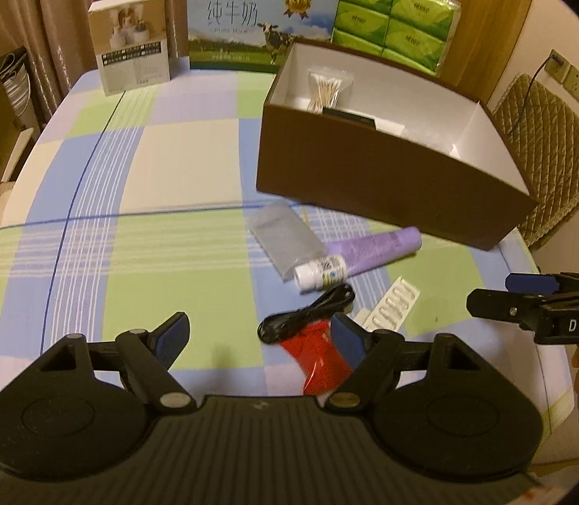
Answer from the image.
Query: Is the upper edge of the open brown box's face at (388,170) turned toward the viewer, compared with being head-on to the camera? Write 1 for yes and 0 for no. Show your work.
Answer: Normal (right, down, forward): x=-0.16, y=0.84, z=-0.52
Result: 1
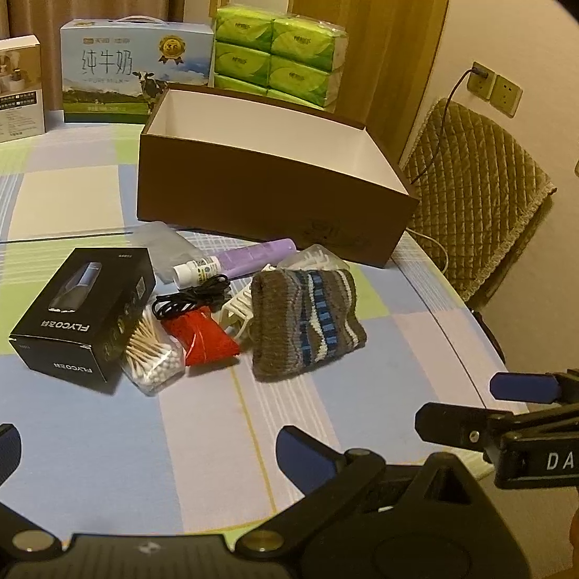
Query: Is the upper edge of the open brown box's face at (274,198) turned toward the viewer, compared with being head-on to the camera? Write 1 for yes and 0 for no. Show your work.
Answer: Normal (right, down, forward): x=0.06, y=0.70, z=-0.71
Result: 1
